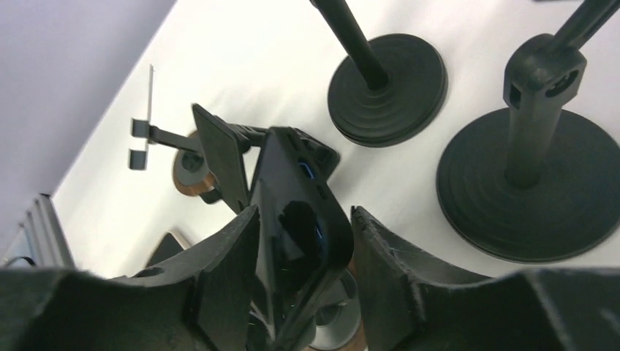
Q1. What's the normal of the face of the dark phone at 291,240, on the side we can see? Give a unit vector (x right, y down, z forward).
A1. x=-0.78, y=0.03, z=-0.62

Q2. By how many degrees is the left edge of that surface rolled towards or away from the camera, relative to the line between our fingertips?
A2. Away by 52°.

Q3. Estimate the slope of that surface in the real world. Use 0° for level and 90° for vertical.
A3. 28°.

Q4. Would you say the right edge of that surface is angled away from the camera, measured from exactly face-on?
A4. No.

